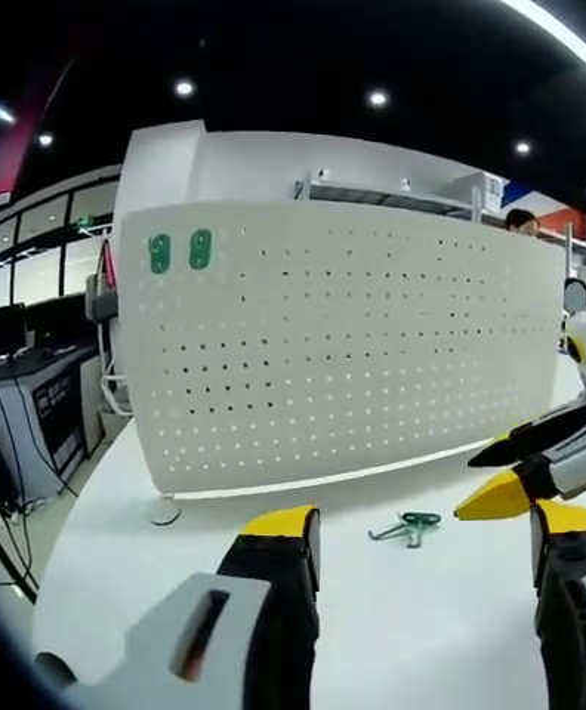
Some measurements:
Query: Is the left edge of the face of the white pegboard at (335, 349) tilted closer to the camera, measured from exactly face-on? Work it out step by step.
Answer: Normal (right, down, forward): [0.10, 0.20, -0.97]
Result: yes
